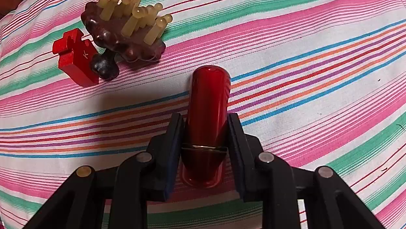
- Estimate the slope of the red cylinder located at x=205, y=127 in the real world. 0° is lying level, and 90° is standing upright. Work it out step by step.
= Ends: upper x=210, y=65; lower x=199, y=187
Axis, lower to upper (right, down, forward): (0.09, -0.99, 0.13)
Up: (-0.12, -0.15, -0.98)
Result: 0 degrees
